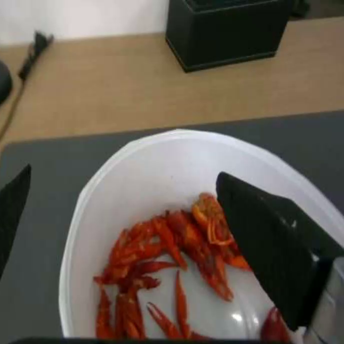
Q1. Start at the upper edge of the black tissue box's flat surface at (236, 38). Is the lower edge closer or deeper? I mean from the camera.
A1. Deeper

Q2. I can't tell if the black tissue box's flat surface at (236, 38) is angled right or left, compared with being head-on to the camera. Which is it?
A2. Right

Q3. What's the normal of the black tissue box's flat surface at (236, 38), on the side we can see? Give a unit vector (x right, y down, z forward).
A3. x=0.34, y=0.73, z=-0.59

